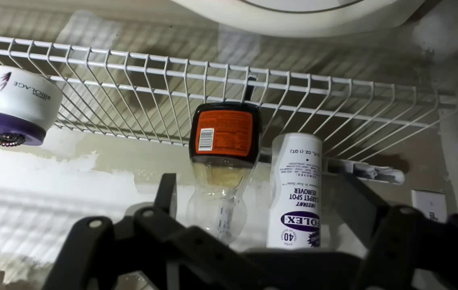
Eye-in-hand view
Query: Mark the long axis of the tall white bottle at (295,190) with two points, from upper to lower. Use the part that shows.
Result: (297,132) and (292,251)
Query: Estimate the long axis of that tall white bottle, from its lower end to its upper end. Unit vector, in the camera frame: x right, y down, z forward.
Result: (0.10, -0.95, 0.31)
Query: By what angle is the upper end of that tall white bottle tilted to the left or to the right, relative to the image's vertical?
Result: 2° right
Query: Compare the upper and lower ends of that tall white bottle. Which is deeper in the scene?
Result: upper
